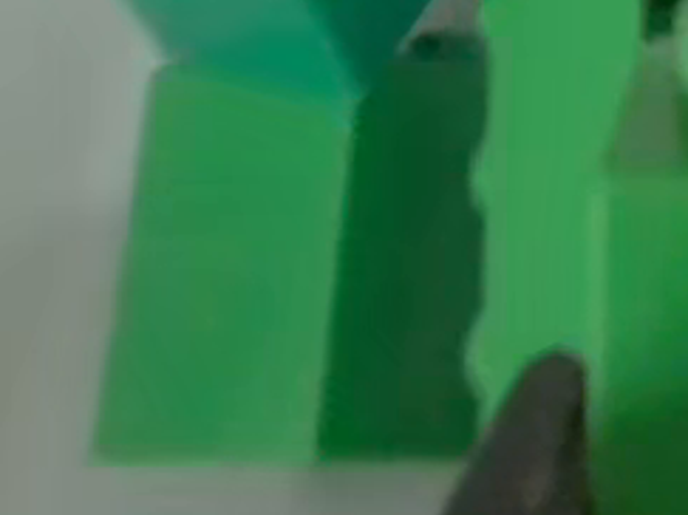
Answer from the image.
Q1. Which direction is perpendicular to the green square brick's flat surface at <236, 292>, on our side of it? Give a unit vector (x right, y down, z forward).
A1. [-0.65, -0.09, -0.76]

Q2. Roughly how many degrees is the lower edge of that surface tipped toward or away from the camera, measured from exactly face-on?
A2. Toward by 7°.

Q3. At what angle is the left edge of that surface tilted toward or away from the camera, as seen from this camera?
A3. Away by 43°.

